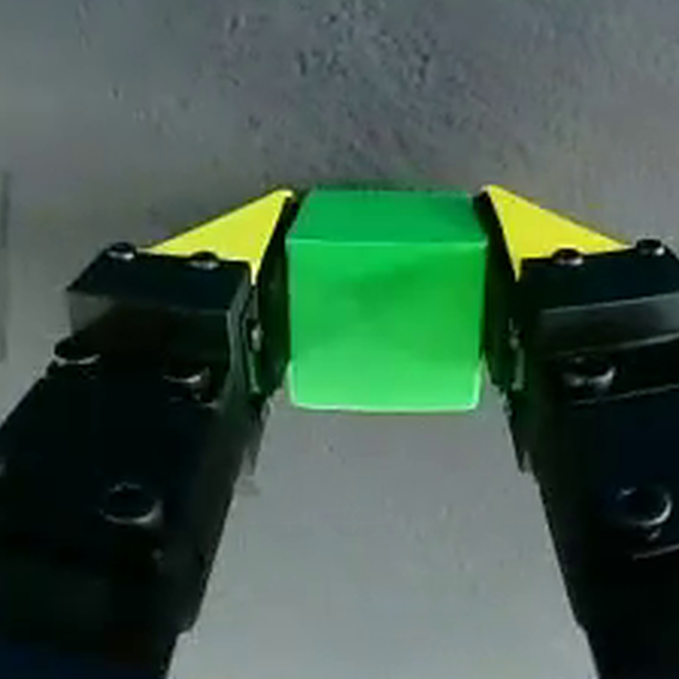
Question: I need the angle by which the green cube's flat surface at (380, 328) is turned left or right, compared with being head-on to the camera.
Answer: 1 degree left

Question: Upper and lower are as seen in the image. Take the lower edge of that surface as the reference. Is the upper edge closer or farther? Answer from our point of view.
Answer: Closer

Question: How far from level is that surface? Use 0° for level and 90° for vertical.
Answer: 3 degrees

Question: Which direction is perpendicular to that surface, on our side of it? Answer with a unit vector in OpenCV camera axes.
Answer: x=-0.07, y=0.48, z=-0.87

